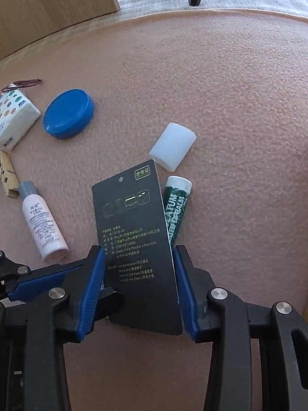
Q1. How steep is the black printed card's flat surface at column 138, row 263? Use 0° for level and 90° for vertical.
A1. 18 degrees

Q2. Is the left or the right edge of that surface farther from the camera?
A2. The left edge

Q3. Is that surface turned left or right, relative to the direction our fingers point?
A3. Left

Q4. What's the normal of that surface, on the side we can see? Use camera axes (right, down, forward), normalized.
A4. [-0.52, -0.11, -0.85]

